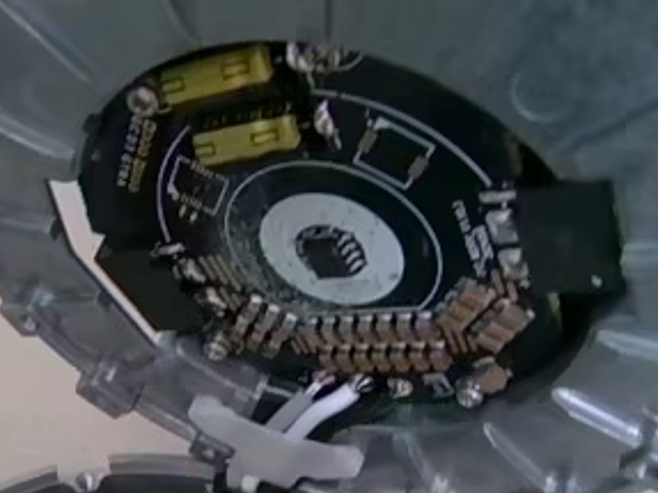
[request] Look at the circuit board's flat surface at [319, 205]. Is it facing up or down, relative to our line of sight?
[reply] down
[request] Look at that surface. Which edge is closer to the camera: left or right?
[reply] right
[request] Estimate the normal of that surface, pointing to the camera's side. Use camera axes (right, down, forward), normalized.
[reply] (-0.26, 0.72, -0.65)
